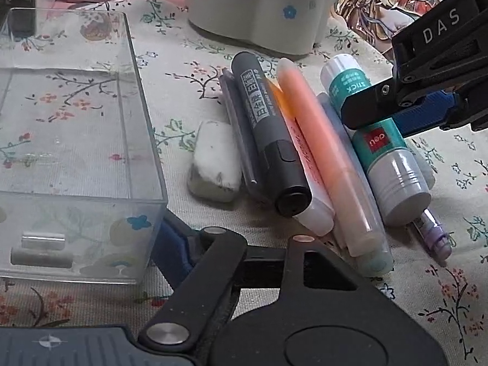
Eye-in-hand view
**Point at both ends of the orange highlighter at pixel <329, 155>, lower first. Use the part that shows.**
<367, 254> and <280, 60>

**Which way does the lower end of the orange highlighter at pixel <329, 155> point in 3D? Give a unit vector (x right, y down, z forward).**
x=0.19, y=0.73, z=-0.66

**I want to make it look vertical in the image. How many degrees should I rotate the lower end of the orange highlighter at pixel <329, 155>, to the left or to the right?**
turn it 24 degrees to the left

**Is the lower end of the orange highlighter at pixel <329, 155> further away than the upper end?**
nope

